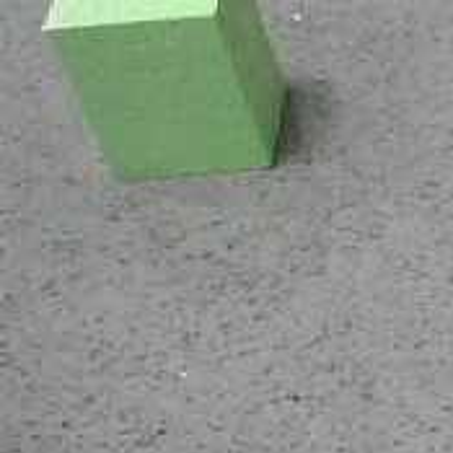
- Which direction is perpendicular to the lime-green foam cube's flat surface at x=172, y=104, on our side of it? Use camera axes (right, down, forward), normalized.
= x=-0.16, y=0.58, z=-0.80
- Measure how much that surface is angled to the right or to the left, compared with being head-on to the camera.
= 13 deg left.
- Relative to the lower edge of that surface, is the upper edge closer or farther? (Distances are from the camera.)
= Closer.
